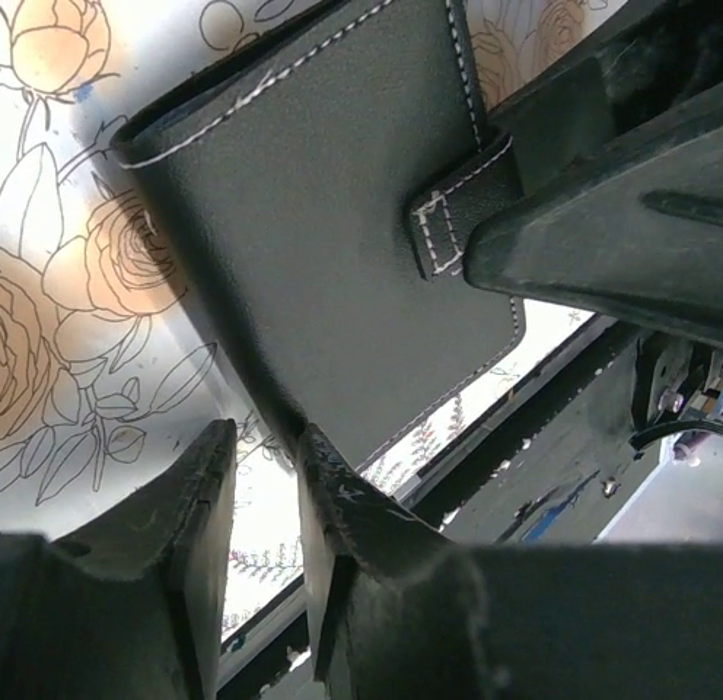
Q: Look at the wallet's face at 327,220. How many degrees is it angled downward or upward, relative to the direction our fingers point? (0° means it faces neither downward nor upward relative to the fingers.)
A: 23° up
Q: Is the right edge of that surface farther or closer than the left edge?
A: farther
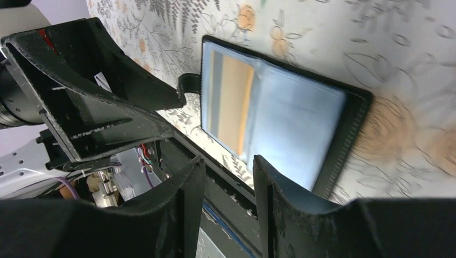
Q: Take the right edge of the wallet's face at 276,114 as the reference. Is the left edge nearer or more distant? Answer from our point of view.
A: more distant
